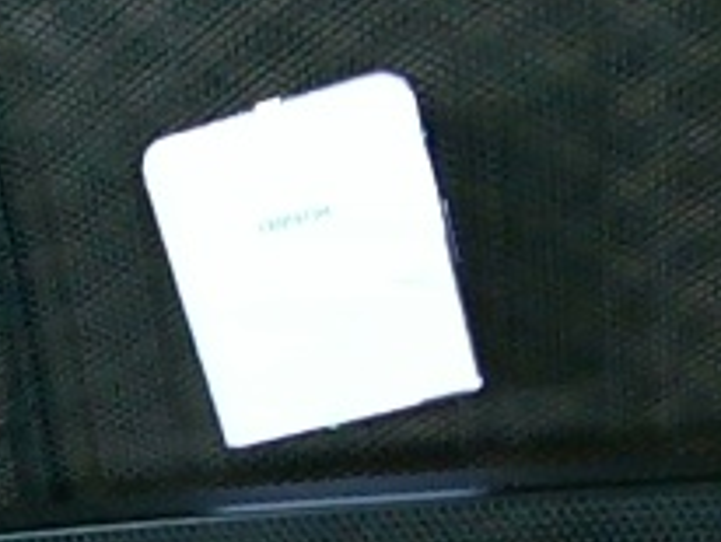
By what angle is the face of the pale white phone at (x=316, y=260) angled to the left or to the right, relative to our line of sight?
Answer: 5 degrees to the left
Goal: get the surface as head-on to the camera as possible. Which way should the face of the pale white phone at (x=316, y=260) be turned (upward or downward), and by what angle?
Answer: turn it 9 degrees upward
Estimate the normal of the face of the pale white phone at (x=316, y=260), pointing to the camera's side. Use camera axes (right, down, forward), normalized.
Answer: x=-0.06, y=0.16, z=-0.99
